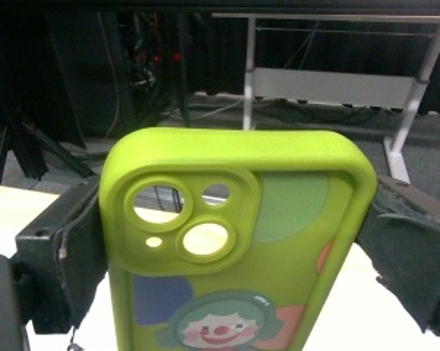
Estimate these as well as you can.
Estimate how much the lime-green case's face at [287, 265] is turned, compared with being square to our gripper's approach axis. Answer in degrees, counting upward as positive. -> -12
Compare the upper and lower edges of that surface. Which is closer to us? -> Upper.
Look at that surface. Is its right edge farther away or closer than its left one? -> Farther away.
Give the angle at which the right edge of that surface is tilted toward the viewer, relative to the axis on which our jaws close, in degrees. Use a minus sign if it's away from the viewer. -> -7
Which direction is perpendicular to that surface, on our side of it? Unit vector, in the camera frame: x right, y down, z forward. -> [0.16, 0.50, -0.85]
